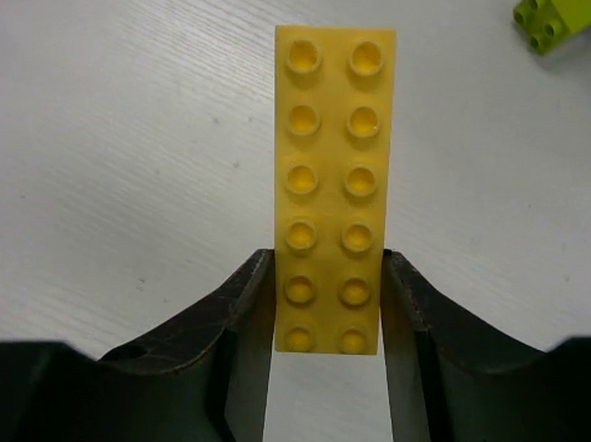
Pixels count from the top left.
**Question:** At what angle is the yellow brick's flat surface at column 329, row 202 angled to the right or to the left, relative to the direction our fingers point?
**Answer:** 0°.

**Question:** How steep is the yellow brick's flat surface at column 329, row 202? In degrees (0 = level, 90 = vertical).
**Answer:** 19°.

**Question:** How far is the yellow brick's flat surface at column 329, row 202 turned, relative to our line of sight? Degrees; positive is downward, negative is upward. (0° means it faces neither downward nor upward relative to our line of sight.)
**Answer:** 13

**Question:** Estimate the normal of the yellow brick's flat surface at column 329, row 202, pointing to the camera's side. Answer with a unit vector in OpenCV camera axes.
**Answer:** [-0.08, 0.26, -0.96]

